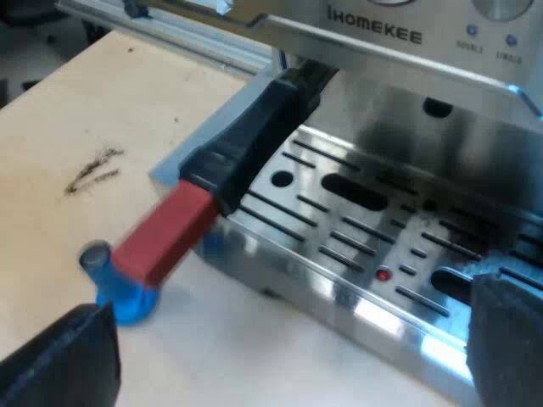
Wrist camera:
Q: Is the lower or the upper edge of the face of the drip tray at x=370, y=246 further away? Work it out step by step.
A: Normal (right, down, forward): [-0.15, -0.62, -0.77]
Result: The upper edge.
